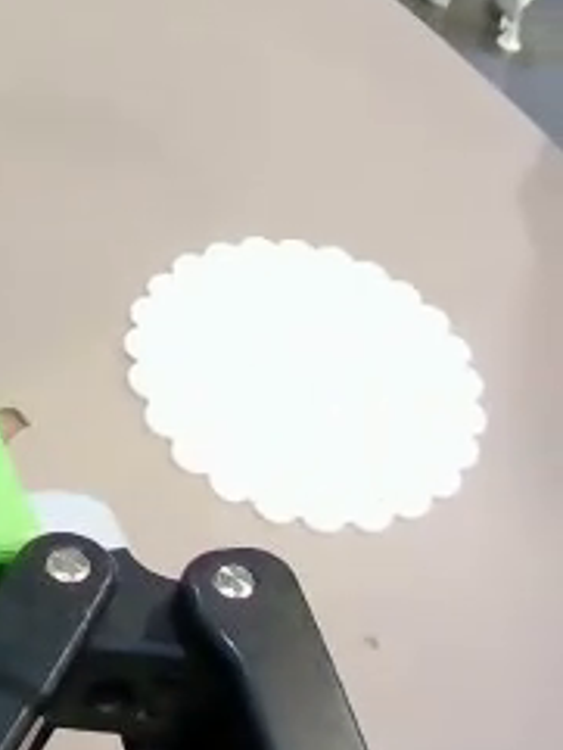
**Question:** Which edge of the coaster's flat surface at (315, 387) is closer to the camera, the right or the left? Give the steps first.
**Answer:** Normal (right, down, forward): (0.28, -0.69, -0.66)
Result: the left edge

